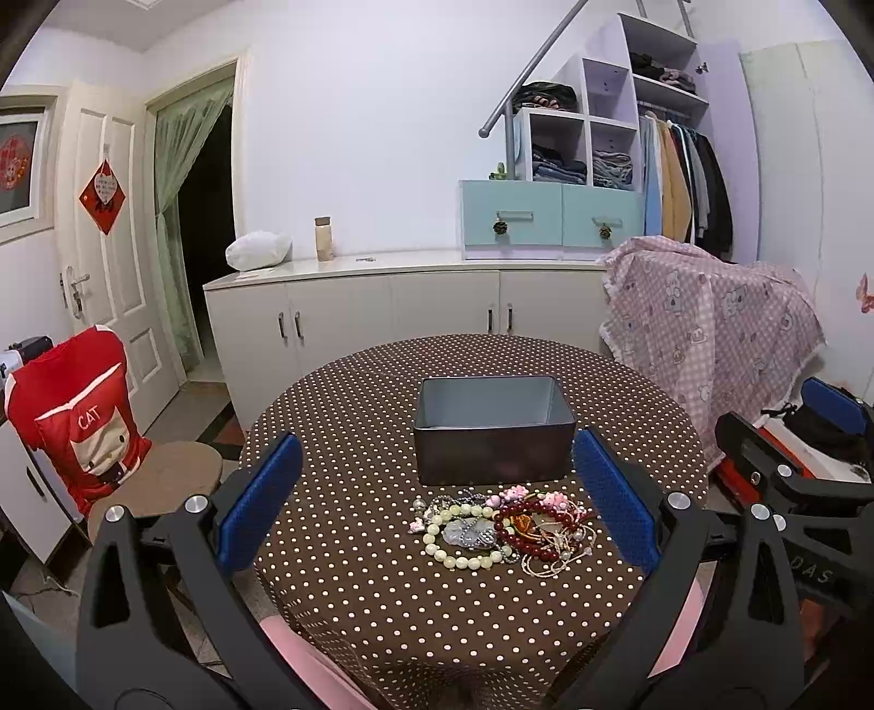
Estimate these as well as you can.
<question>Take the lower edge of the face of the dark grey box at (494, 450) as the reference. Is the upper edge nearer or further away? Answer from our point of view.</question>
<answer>Nearer.</answer>
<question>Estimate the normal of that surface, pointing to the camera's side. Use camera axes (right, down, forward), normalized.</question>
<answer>x=-0.05, y=0.40, z=-0.92</answer>
